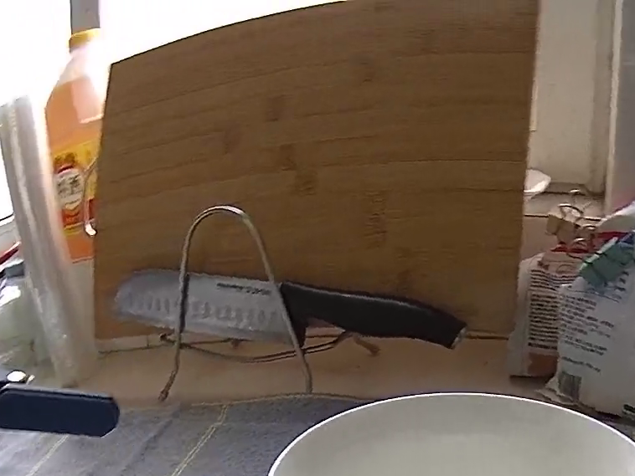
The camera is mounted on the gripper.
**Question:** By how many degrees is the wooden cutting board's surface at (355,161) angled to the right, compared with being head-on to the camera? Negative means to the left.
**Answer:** -22

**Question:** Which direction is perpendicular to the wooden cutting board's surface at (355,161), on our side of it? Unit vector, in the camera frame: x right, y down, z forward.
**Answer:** [-0.42, -0.06, -0.91]

